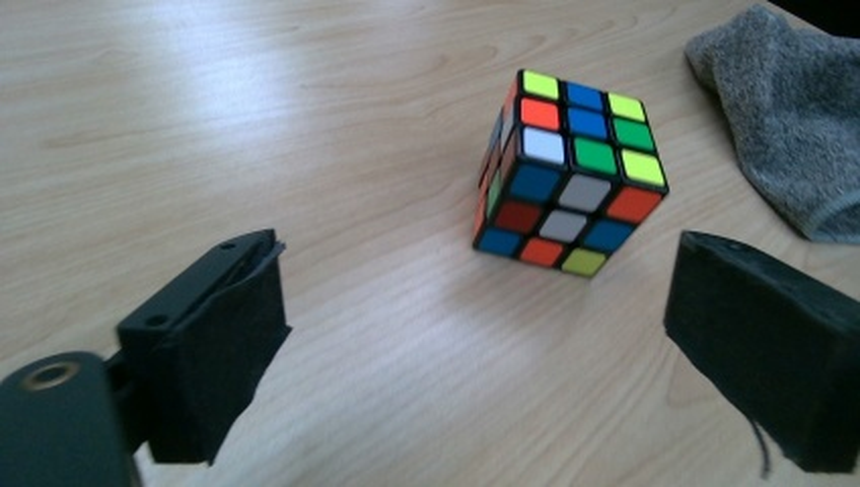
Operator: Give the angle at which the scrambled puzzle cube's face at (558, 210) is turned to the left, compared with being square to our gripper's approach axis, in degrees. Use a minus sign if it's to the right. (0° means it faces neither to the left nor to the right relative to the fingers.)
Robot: 10
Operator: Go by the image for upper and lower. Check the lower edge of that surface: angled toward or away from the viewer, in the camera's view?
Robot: Away from the viewer.
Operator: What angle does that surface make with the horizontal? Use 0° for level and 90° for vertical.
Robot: 90 degrees.
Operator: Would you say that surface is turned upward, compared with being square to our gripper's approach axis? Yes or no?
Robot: No.
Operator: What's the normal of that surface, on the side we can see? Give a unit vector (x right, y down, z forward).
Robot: [-0.15, 0.78, -0.61]
